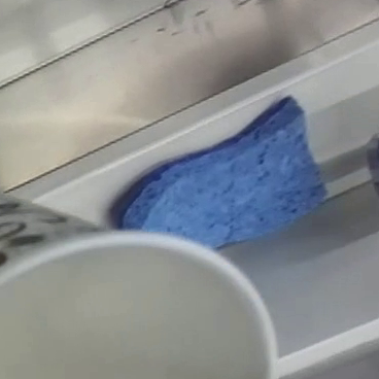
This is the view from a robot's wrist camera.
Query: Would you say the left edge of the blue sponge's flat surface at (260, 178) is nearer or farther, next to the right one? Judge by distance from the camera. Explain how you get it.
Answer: Normal (right, down, forward): x=0.49, y=0.36, z=-0.79
Result: Nearer.
